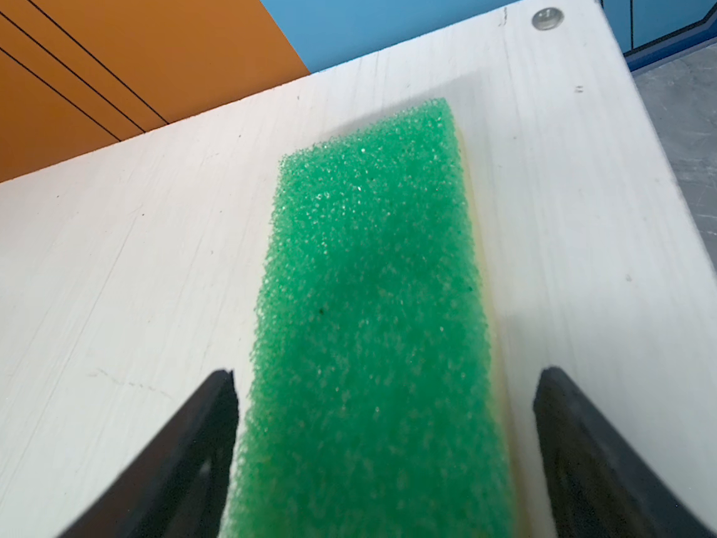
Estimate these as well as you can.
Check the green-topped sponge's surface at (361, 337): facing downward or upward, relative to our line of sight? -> up
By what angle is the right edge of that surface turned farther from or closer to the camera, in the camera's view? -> closer by 24°
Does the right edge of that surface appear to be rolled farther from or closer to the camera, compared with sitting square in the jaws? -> closer
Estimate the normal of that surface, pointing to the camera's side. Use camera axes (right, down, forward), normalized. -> x=-0.40, y=-0.39, z=-0.83
